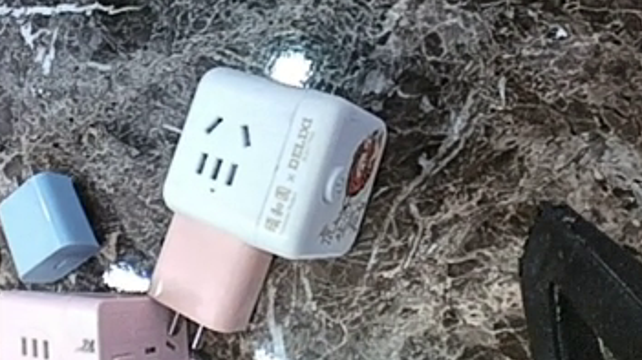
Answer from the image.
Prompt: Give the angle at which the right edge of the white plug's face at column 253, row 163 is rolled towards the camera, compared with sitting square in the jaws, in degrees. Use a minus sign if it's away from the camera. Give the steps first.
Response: Normal (right, down, forward): [-0.39, -0.10, -0.91]
Line between the fingertips: [1.00, -0.02, 0.09]
Result: 28

